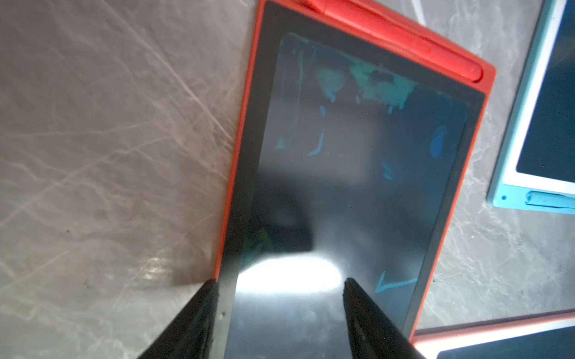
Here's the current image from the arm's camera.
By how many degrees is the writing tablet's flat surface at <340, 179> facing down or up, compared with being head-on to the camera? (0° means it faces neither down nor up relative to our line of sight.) Down by 14°
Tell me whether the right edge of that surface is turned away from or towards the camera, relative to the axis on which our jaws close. Away from the camera
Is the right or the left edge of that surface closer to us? The left edge
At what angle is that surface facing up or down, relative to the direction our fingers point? Up by 15°
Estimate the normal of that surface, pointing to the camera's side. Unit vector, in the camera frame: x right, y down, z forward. (0.27, 0.21, -0.94)
